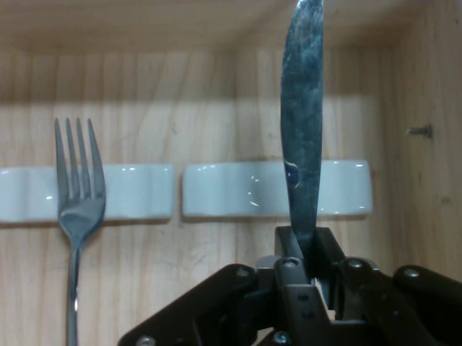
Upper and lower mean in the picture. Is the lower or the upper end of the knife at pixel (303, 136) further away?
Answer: lower
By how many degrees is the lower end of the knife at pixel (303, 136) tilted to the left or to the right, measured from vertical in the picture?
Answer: 0 deg
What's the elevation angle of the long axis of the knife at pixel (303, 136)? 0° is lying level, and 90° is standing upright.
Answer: 23 deg
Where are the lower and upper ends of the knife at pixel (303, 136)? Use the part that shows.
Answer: (304, 265) and (302, 0)
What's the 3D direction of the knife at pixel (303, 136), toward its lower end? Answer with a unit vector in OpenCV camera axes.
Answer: (0.04, 0.98, 0.22)
